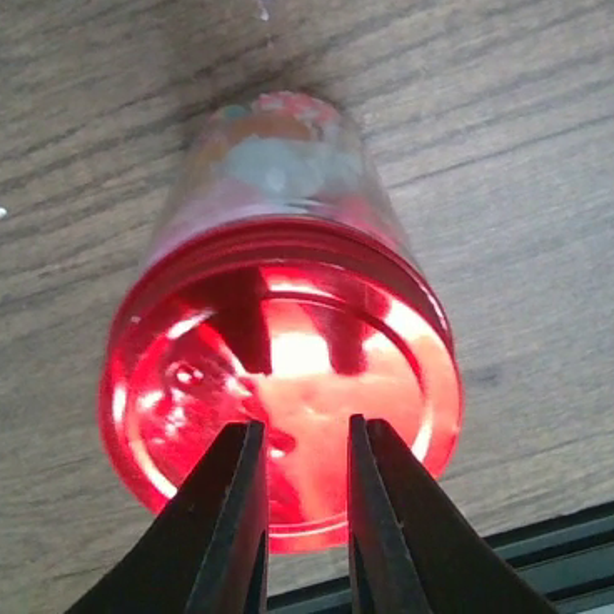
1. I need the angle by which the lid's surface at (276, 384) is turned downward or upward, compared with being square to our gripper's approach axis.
5 degrees up
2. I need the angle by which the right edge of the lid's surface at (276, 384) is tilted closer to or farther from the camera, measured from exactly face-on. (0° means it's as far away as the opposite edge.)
0 degrees
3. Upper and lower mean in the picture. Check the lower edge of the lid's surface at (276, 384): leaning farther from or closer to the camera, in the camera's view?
farther
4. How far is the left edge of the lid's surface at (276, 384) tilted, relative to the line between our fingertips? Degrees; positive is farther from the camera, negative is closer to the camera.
-3
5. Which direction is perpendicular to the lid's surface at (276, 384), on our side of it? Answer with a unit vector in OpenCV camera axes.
[0.05, 0.45, -0.89]
